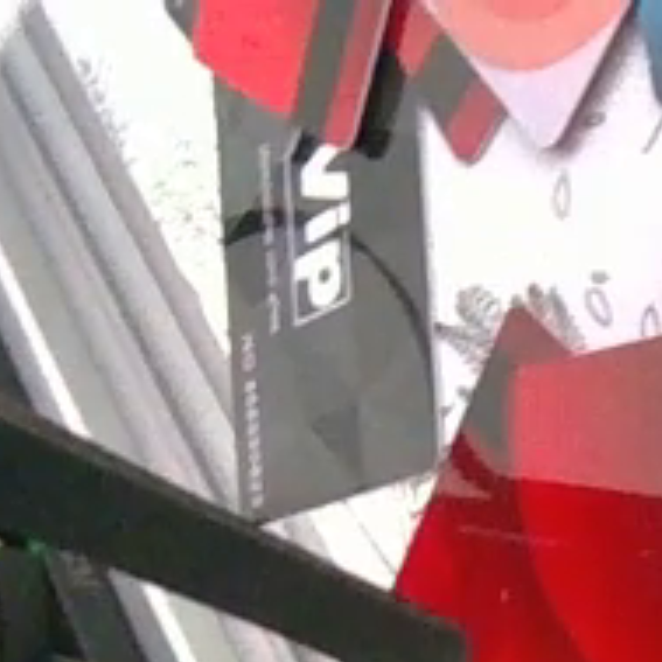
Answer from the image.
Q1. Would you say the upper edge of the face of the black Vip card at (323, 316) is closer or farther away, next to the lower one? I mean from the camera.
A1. Farther away.

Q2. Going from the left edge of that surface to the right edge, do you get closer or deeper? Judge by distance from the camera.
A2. Closer.

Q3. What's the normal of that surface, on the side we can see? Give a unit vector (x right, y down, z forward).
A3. [-0.84, -0.14, -0.52]

